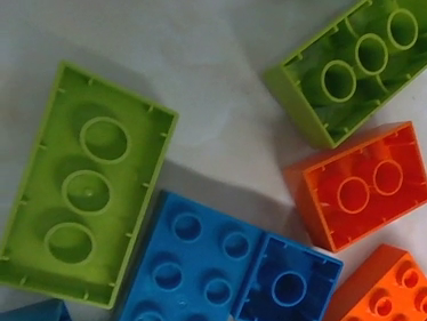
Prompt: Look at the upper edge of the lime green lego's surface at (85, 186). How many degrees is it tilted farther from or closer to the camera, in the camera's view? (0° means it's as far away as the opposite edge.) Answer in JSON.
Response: {"direction": "closer", "degrees": 3}

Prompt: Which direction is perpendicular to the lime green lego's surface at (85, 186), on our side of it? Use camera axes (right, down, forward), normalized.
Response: [0.22, 0.00, -0.98]

